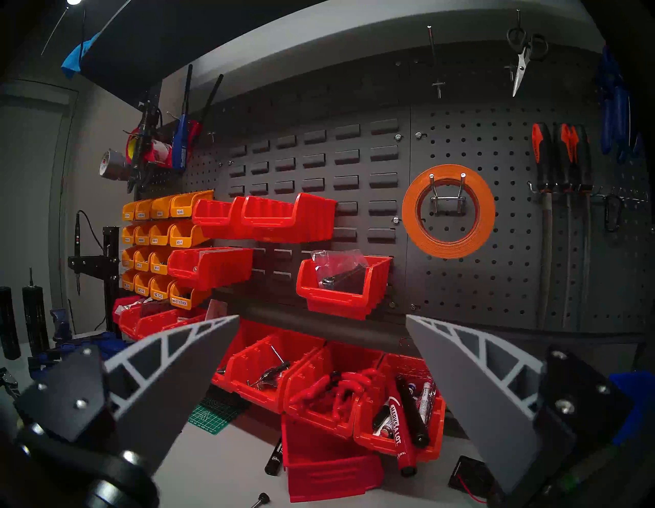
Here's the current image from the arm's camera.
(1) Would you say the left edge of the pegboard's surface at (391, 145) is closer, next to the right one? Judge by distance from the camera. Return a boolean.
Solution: false
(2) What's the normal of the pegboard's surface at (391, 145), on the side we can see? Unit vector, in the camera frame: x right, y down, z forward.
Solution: x=-0.43, y=0.03, z=-0.90
